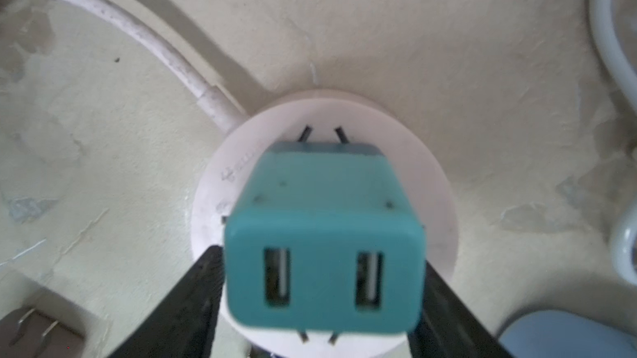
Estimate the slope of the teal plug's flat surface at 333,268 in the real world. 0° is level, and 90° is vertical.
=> 1°
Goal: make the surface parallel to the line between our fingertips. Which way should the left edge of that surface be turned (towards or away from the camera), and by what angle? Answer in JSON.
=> {"turn": "towards", "degrees": 3}
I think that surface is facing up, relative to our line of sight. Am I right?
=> nope
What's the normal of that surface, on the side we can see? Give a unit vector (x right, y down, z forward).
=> x=-0.01, y=0.38, z=-0.92
